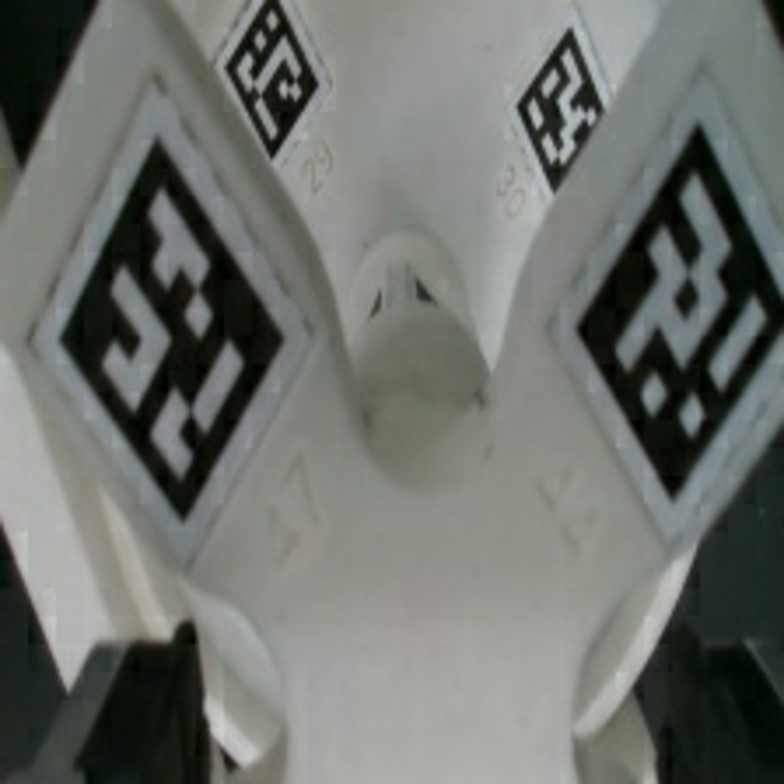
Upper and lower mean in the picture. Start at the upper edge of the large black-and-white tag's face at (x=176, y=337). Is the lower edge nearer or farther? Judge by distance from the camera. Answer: Farther.
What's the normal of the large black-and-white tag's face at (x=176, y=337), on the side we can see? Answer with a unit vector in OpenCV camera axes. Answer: (-0.02, 0.34, -0.94)
